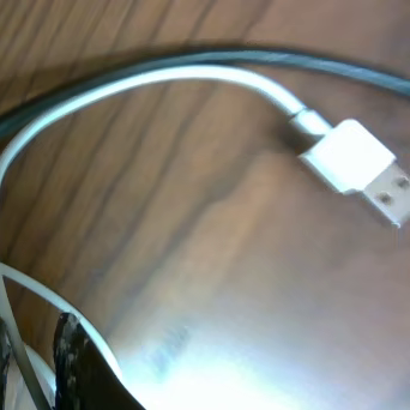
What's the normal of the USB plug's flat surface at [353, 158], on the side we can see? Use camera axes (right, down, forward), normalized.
x=0.34, y=0.04, z=-0.94
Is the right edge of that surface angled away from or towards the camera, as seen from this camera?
away
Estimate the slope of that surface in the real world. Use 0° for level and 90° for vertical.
2 degrees
